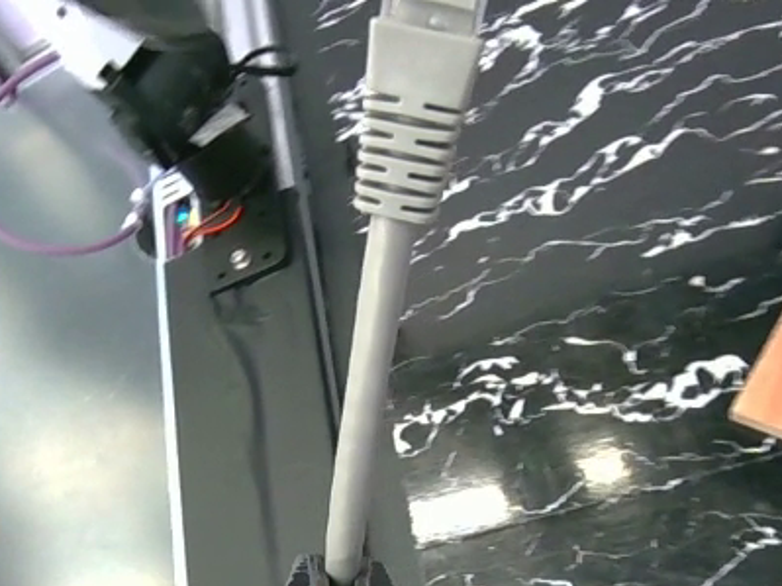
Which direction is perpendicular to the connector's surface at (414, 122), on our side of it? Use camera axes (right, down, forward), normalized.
(-0.06, 0.30, -0.95)
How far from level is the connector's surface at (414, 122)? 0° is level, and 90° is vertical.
51 degrees
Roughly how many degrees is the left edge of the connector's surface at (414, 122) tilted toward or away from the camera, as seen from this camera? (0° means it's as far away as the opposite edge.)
2 degrees away from the camera
